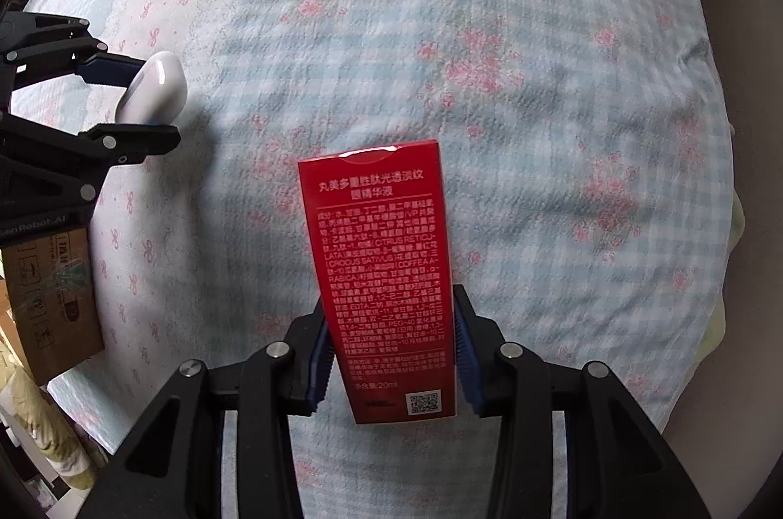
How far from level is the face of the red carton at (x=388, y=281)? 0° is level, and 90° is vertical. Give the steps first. Normal (right, down, forward): (0.01, 0.30, -0.95)
Up: (-0.03, 0.22, -0.97)
Result: 5 degrees
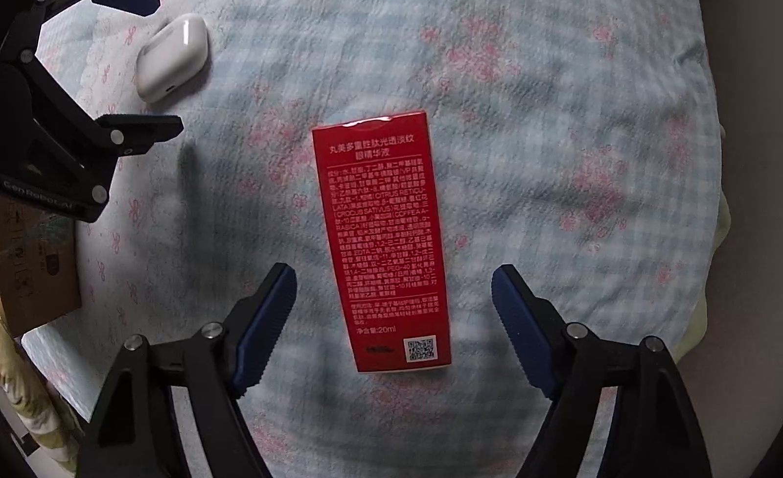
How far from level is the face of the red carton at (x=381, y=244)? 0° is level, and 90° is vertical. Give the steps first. Normal (right, down, forward): (-0.03, 0.22, -0.97)
Up: (0.01, 0.20, -0.98)
Result: 3 degrees
